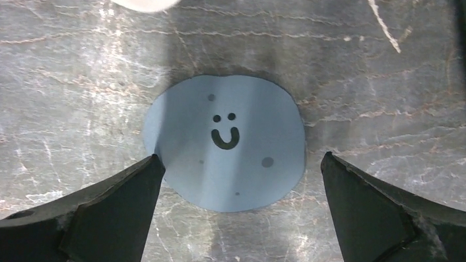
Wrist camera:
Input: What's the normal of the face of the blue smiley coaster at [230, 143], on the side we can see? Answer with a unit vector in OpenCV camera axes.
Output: [0.03, 0.43, -0.90]
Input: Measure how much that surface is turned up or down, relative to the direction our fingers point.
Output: Up by 26 degrees
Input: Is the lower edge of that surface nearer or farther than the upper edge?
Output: Farther
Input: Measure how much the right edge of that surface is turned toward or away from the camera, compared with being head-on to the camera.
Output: Away from the camera by 1 degree
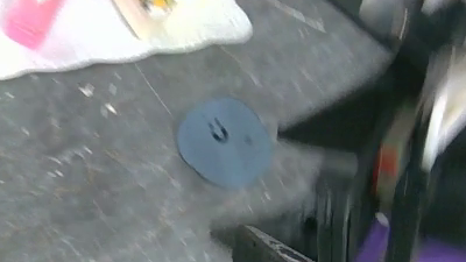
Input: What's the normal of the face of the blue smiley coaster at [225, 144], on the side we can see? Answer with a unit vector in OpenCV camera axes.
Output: [0.47, -0.28, -0.84]
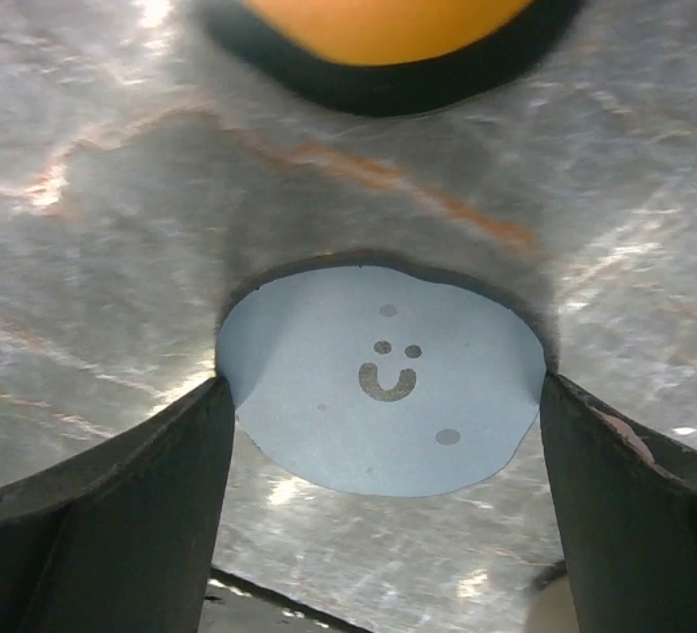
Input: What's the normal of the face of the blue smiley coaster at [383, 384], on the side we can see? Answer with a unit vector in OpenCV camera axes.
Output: [-0.08, 0.59, -0.80]
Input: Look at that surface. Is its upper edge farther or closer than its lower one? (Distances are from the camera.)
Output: Closer
